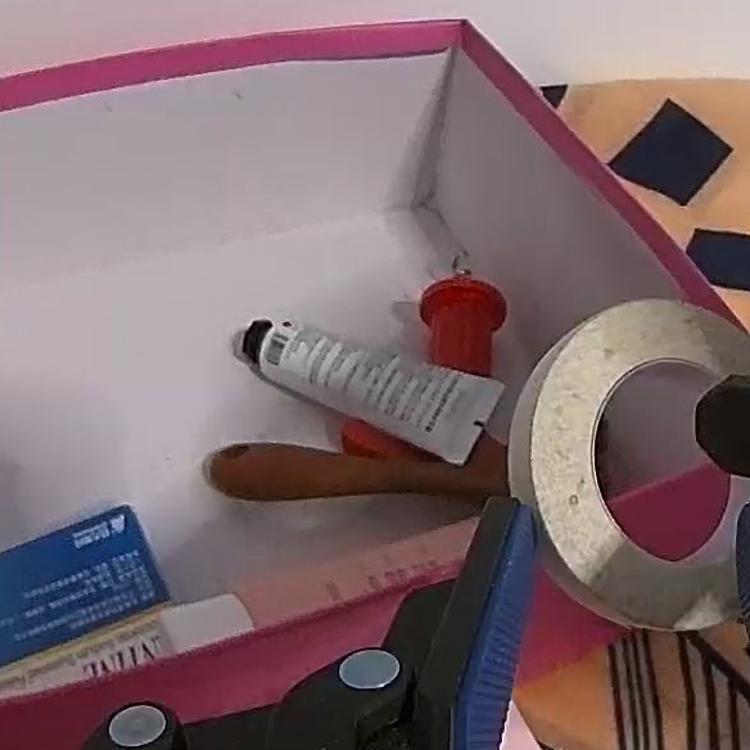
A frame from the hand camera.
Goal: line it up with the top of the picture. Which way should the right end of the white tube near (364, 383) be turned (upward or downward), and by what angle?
Turn it upward by 21 deg
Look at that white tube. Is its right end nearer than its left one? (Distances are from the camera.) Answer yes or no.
Yes
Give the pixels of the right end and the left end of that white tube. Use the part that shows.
(490, 429) and (240, 334)
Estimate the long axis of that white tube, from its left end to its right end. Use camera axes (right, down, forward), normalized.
[0.87, 0.31, -0.38]
